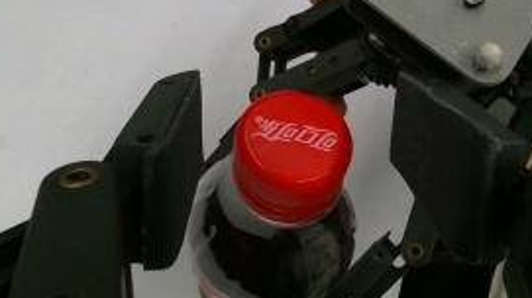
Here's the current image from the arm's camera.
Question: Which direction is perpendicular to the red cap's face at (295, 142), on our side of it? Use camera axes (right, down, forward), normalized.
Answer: (0.07, -0.38, -0.92)

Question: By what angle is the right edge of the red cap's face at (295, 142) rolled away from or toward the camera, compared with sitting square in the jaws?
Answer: away by 4°

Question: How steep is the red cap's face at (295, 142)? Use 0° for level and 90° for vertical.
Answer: 5°

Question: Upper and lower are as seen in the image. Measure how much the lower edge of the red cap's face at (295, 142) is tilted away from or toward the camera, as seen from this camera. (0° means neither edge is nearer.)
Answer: toward by 24°

